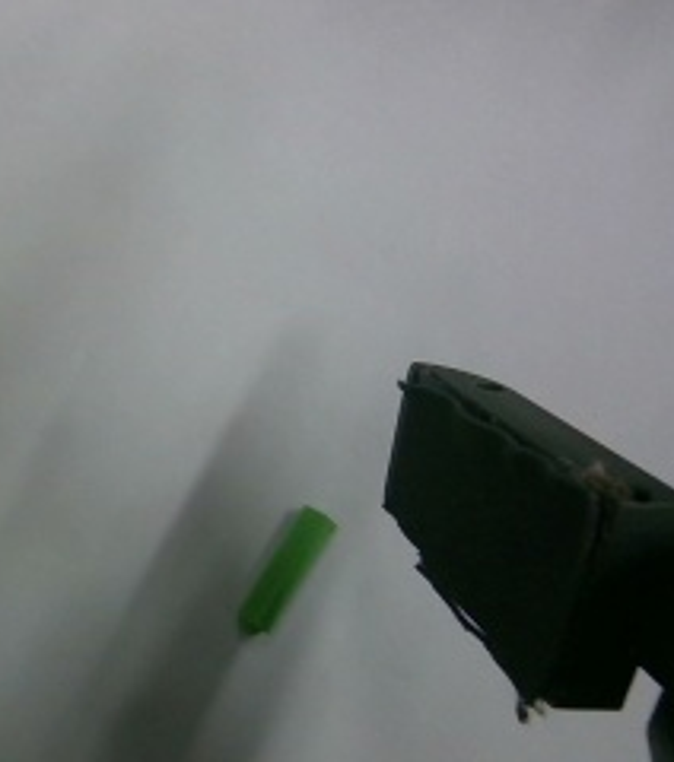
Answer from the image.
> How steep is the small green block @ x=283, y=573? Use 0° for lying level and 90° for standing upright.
1°
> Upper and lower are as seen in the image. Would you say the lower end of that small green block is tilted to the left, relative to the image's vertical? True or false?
true
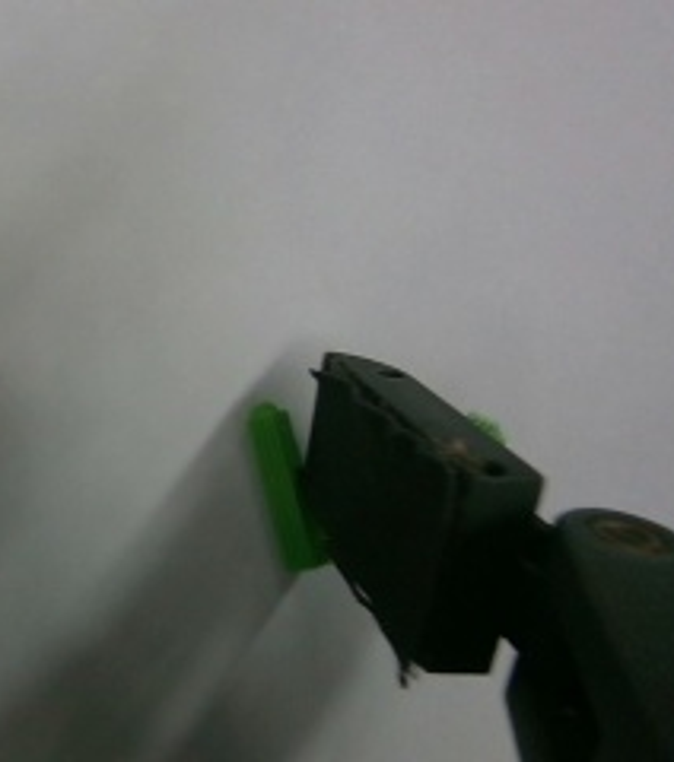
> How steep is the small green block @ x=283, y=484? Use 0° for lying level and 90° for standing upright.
2°
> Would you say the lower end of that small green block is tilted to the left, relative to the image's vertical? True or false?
false
